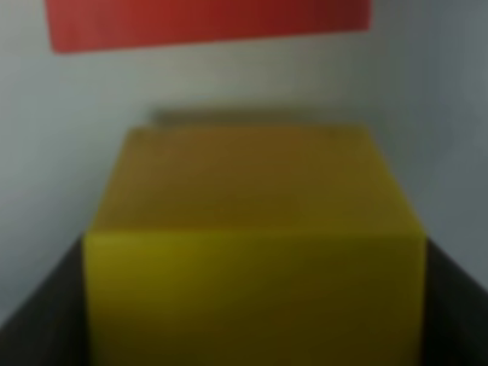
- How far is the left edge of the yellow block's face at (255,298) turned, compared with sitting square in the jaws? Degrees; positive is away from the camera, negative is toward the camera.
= 3
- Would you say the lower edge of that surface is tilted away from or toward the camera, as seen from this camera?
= away
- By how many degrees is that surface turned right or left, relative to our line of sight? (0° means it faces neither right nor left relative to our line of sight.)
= 2° right
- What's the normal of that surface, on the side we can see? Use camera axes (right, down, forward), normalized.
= (0.02, 0.31, -0.95)
